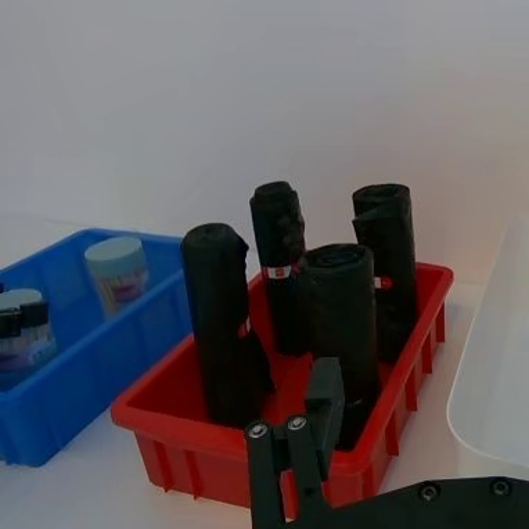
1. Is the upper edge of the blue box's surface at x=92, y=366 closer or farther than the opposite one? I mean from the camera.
closer
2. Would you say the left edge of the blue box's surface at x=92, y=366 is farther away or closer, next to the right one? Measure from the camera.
closer
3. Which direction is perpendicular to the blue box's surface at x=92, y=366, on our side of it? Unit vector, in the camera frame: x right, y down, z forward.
(0.85, 0.21, -0.48)
